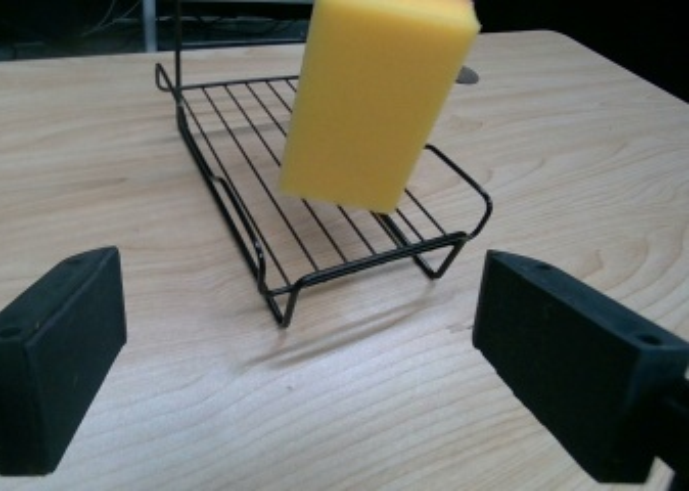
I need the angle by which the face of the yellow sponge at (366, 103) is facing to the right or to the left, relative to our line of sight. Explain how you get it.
Normal (right, down, forward): x=0.01, y=0.71, z=-0.71
Result: 4° right.
